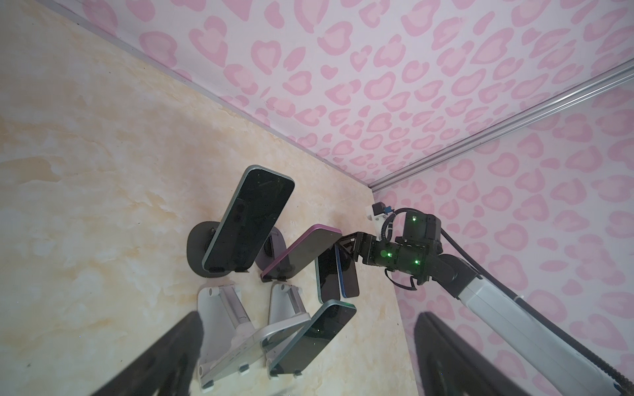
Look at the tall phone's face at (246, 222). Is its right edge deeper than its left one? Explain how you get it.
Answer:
Normal (right, down, forward): x=0.54, y=0.54, z=-0.65
Result: yes
